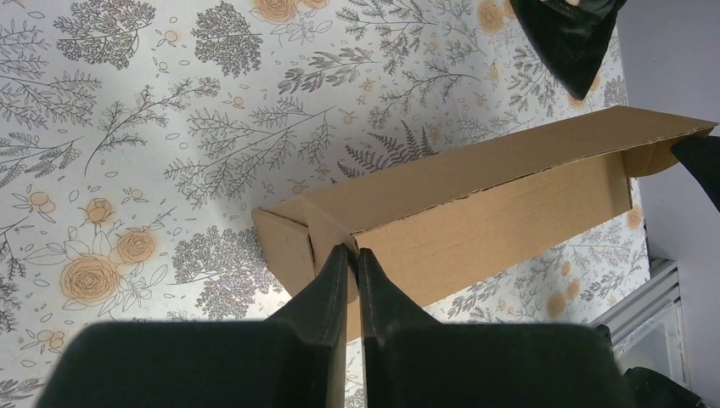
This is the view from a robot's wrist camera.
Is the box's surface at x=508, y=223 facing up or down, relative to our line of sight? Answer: down
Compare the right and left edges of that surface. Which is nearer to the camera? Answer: left
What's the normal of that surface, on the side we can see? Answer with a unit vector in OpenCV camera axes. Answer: x=0.41, y=0.09, z=-0.91
